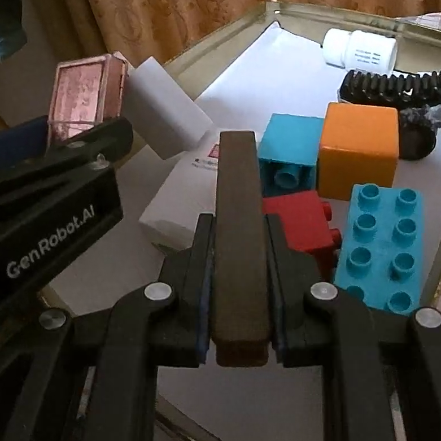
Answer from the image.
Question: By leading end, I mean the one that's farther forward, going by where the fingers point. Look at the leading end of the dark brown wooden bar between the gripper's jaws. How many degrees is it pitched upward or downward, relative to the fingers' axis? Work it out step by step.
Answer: Ends: upper (234, 131); lower (244, 367)
Axis, lower to upper (right, down, forward): x=0.01, y=-0.77, z=0.64
Fingers: x=0.04, y=-0.49, z=0.87
Result: 21° up

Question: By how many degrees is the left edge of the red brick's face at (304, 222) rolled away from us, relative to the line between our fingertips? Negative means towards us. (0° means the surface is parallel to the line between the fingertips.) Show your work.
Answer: Normal (right, down, forward): x=-0.16, y=-0.60, z=-0.79
Line between the fingertips: x=1.00, y=0.01, z=-0.04
Result: 8

